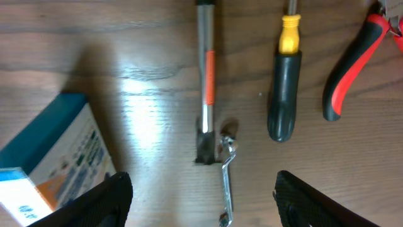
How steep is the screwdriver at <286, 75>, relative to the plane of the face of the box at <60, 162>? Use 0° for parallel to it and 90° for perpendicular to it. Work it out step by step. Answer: Ends: lower <280, 141>; upper <291, 0>
Axis, upper to lower (right, down, forward): (0.10, 0.89, 0.44)
Other normal: (1.00, -0.09, 0.01)
Result: 1°
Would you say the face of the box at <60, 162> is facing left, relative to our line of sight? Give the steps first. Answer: Normal (right, down, forward): (1.00, -0.09, 0.01)
Result: no
